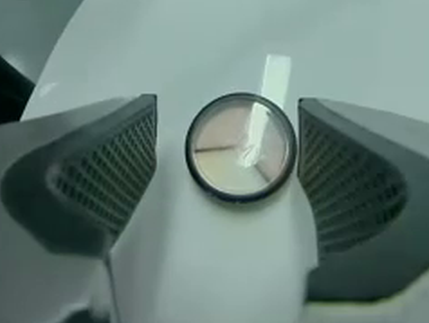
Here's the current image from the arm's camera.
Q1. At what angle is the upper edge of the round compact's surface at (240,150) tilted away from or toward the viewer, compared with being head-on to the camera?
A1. 12° away

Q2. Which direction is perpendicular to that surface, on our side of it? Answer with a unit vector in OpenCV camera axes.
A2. x=-0.16, y=-0.18, z=-0.97

